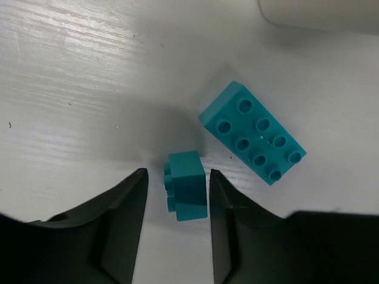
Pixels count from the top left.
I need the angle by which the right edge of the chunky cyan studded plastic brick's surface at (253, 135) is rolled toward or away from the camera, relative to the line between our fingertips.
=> 8 deg away from the camera
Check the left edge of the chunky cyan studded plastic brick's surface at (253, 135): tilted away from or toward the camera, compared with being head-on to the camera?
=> Toward the camera
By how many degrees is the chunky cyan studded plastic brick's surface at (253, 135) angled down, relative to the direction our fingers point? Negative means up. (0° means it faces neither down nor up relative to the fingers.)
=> -28
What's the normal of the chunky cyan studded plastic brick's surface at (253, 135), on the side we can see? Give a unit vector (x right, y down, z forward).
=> [0.15, 0.35, -0.92]
